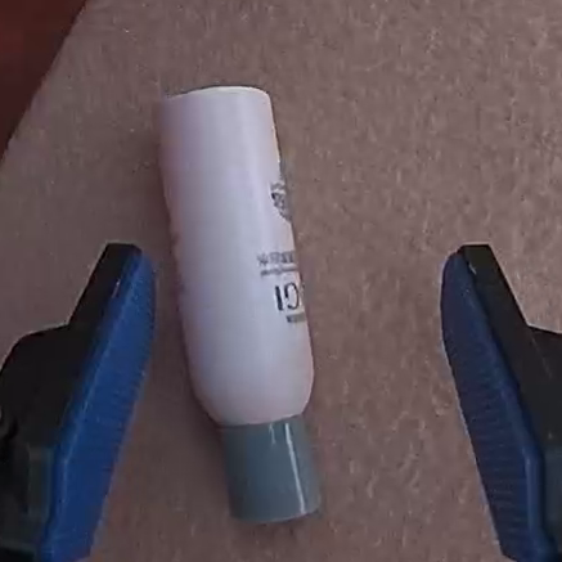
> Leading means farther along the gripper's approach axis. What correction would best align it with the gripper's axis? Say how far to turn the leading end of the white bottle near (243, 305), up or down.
turn it 62° down
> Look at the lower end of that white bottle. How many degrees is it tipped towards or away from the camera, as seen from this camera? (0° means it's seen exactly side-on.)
4° away from the camera
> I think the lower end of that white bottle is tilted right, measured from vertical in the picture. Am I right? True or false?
true
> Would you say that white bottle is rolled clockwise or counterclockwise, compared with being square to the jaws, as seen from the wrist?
counterclockwise
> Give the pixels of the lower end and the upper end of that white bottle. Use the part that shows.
(278, 521) and (213, 87)
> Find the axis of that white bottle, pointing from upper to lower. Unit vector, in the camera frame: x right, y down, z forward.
[0.14, 0.99, 0.04]
